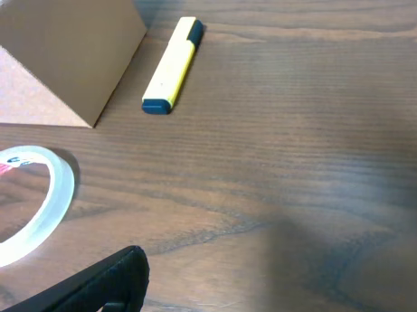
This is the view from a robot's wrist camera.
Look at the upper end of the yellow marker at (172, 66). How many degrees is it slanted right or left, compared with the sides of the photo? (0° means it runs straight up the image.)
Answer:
24 deg right
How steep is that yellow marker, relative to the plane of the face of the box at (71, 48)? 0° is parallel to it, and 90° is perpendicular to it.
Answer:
3 deg
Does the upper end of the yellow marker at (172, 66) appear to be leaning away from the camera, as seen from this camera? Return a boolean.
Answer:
True
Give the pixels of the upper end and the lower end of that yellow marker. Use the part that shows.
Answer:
(194, 17) and (151, 114)
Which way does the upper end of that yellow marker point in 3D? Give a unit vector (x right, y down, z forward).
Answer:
x=0.25, y=-0.86, z=0.44
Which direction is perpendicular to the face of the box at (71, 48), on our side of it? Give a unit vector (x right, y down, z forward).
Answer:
x=0.92, y=0.13, z=-0.38
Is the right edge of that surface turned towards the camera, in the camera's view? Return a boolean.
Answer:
False
